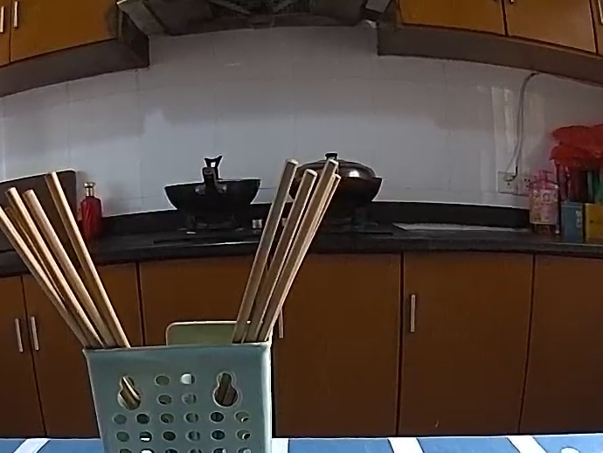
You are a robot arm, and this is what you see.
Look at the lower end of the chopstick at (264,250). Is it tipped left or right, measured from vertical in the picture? Left.
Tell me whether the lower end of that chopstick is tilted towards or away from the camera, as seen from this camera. Away from the camera.
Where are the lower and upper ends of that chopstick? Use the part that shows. (235,342) and (293,159)
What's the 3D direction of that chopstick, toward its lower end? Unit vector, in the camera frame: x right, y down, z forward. (-0.30, 0.87, 0.39)
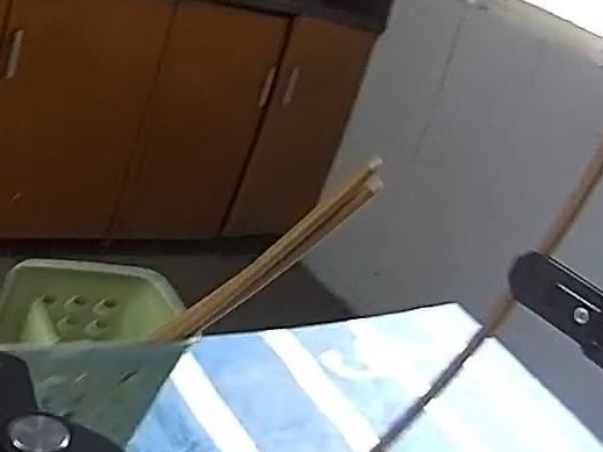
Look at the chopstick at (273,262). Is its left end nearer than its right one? No.
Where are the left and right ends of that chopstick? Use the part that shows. (154,350) and (385,166)
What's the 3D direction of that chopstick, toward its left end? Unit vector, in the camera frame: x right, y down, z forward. (-0.78, 0.61, 0.15)
